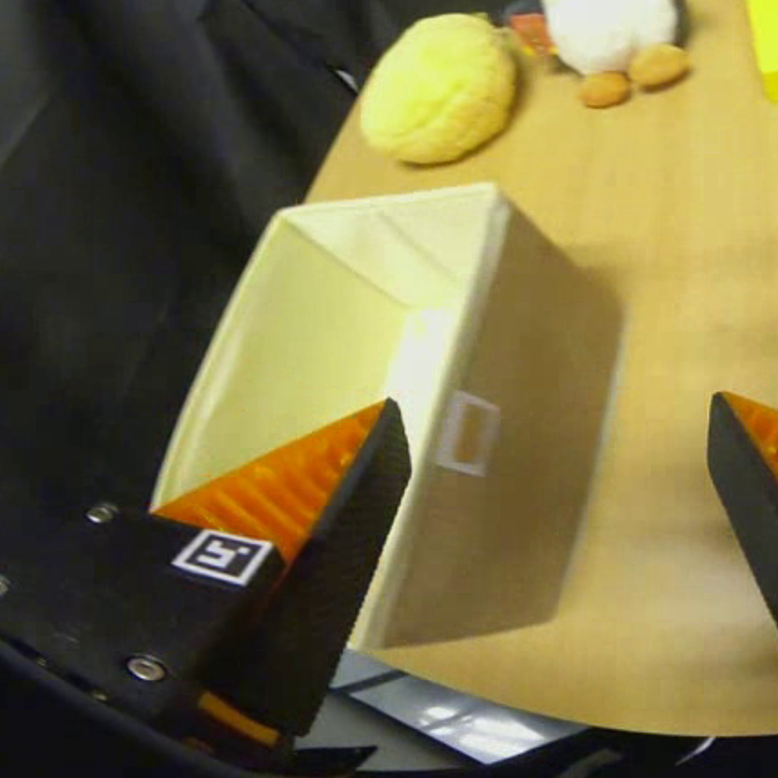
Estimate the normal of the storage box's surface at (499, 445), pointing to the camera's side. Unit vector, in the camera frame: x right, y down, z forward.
(0.70, 0.13, -0.71)
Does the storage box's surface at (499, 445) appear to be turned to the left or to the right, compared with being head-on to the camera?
right
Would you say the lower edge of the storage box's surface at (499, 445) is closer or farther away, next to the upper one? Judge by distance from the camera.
farther away
